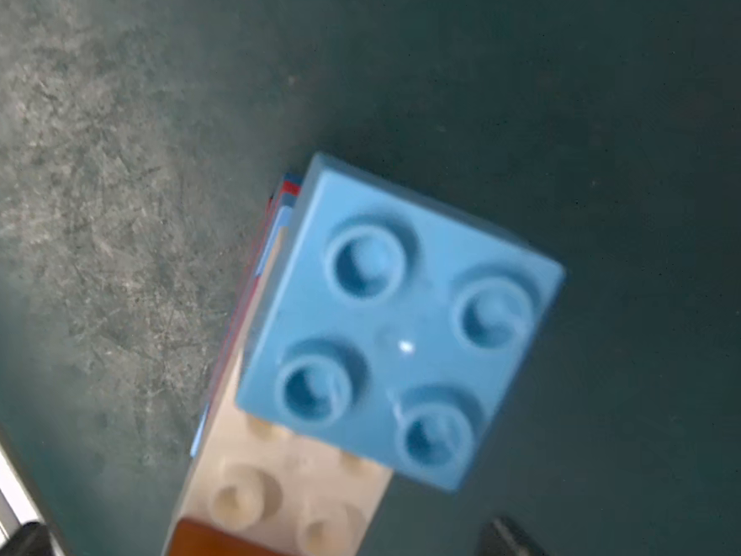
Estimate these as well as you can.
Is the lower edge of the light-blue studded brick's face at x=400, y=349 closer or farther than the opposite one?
farther
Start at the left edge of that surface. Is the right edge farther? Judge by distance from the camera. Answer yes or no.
yes
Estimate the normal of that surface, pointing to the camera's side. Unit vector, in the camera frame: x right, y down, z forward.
[0.16, 0.25, -0.95]
